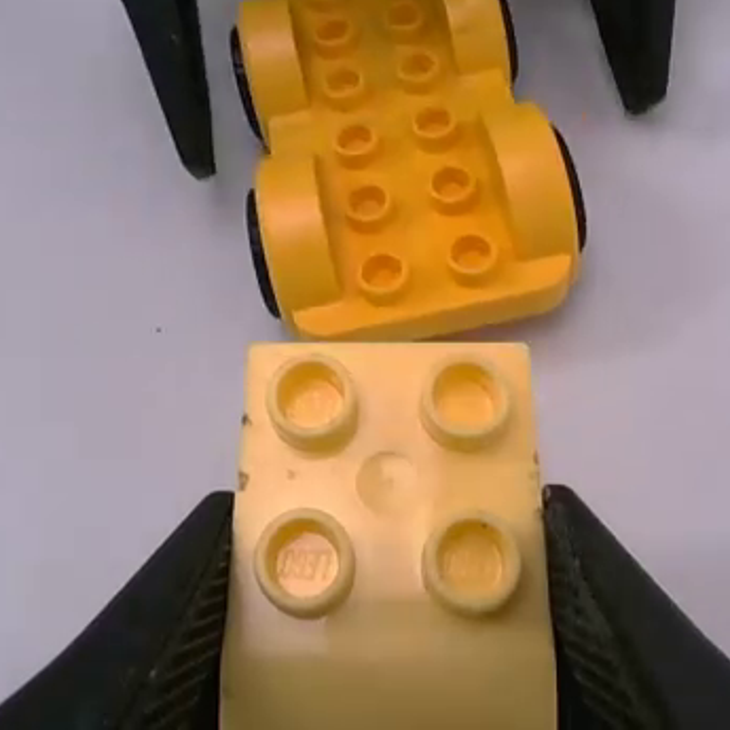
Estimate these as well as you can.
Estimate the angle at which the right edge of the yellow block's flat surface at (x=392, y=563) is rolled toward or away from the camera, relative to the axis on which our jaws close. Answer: 1 degree toward
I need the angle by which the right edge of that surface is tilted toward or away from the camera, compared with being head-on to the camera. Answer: 2 degrees toward
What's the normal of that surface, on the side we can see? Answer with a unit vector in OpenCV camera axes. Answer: (-0.06, -0.32, -0.95)
